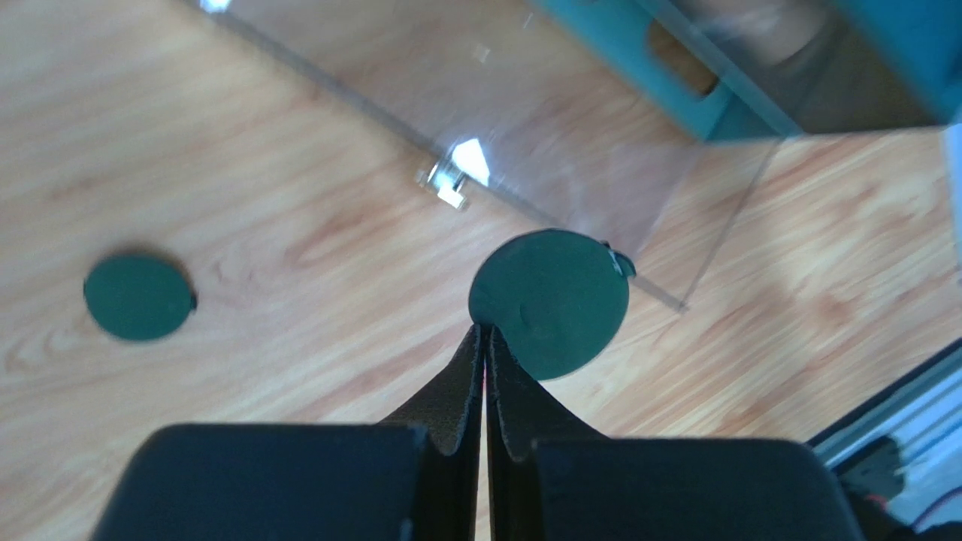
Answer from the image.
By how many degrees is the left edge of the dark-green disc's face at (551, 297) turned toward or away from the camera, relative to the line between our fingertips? 5° toward the camera.
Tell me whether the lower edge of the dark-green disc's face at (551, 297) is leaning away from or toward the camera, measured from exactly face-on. Away from the camera.
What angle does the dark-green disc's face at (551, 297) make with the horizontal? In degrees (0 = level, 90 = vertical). 14°.
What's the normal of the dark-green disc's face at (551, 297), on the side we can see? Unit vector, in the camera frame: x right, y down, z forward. (0.06, 0.09, -0.99)
